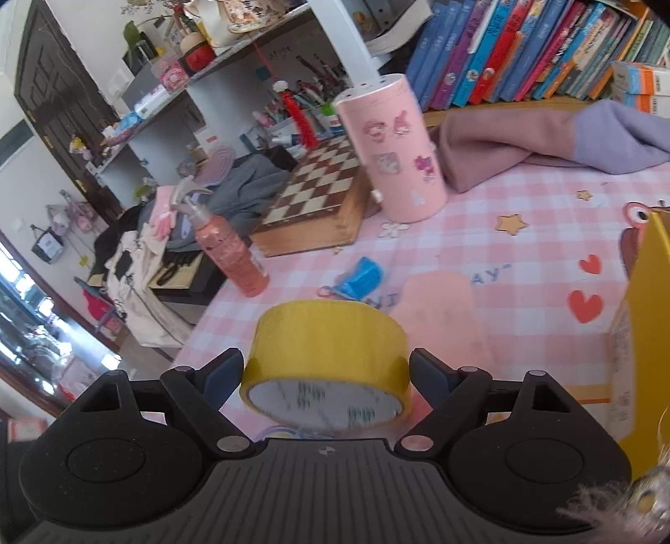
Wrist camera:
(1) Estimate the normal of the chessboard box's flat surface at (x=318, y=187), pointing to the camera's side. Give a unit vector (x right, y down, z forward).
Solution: [-0.43, -0.66, -0.61]
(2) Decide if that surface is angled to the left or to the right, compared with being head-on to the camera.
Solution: Left
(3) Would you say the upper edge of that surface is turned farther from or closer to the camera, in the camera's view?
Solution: Farther
